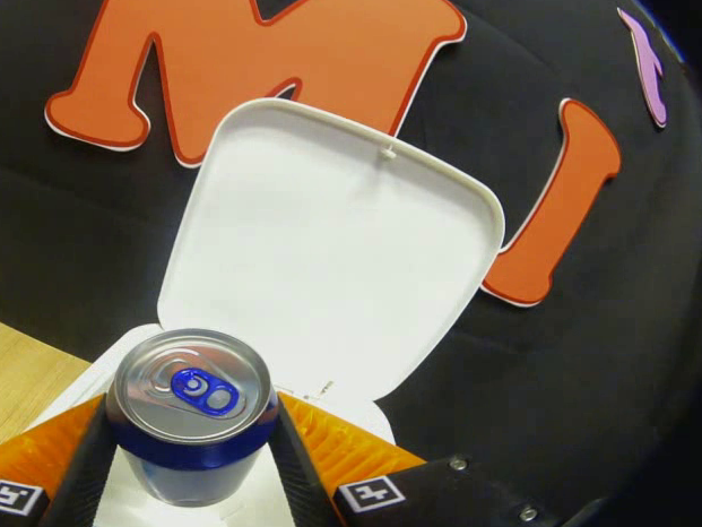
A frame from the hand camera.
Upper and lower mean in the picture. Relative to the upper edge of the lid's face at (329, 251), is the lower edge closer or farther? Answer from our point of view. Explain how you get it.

Normal (right, down, forward): [0.13, 0.35, -0.93]
Result: Farther

